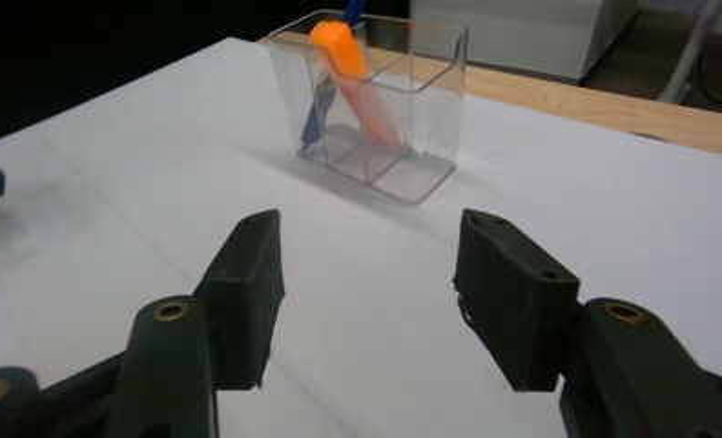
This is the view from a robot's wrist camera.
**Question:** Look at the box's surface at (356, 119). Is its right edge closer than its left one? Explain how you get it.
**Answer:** Normal (right, down, forward): (-0.64, 0.59, -0.49)
Result: yes

